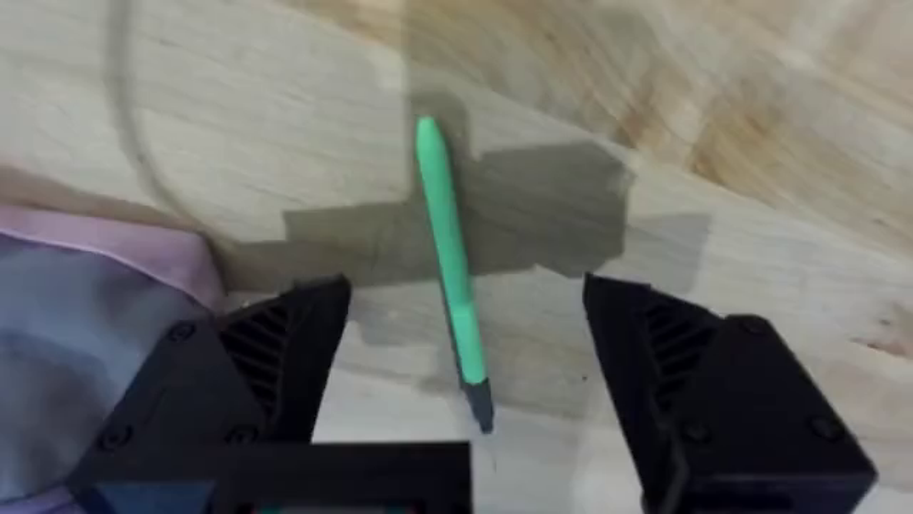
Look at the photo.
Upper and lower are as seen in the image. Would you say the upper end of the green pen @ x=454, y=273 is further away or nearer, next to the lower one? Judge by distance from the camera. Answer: Nearer
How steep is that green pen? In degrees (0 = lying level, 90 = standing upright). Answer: 5 degrees
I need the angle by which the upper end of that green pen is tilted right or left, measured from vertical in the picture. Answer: 11 degrees left
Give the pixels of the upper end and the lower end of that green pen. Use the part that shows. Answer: x=425, y=117 and x=484, y=433
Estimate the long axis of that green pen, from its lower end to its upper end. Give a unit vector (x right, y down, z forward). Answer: x=-0.16, y=-0.86, z=-0.48
